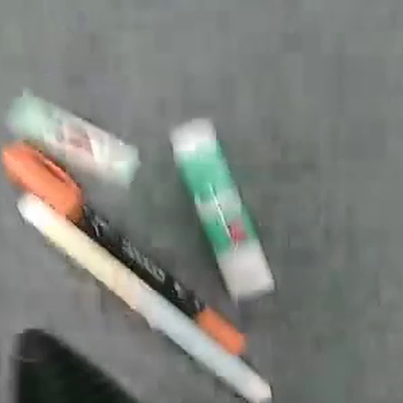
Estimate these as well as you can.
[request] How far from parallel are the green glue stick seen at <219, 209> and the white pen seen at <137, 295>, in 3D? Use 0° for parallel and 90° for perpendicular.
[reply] 30°.
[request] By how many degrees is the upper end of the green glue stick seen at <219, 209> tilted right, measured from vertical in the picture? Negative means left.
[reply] -24
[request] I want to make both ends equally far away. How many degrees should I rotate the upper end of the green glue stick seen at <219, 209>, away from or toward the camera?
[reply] Turn it 4° toward the camera.
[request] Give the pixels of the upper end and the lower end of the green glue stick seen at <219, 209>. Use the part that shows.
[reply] <182, 124> and <257, 295>
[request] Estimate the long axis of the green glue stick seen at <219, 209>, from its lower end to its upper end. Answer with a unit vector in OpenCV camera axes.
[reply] [-0.39, -0.92, 0.09]
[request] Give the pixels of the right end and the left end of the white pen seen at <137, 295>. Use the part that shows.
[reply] <269, 402> and <20, 199>
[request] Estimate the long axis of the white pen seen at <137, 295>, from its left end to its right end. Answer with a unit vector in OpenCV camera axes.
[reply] [0.75, 0.64, 0.15]
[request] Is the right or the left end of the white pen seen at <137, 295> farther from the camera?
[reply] Right.
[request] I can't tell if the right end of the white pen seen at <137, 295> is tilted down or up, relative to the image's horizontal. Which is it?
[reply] Down.
